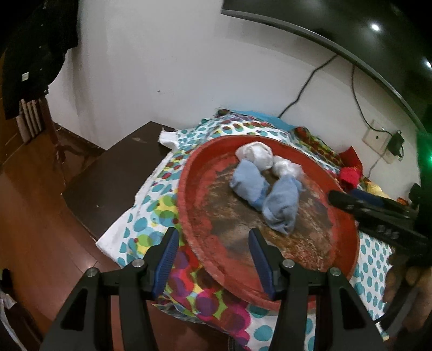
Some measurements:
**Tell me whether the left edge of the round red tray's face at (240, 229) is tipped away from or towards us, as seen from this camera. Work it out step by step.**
Normal (right, down, forward): (0.19, -0.70, -0.69)
Result: towards

